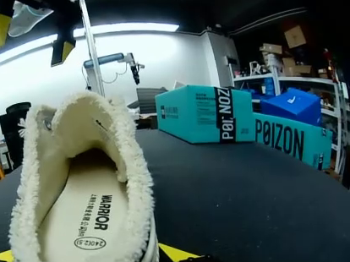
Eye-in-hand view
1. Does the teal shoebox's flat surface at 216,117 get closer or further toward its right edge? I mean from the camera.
further
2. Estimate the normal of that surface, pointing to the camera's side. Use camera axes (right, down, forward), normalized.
x=0.34, y=0.12, z=-0.93
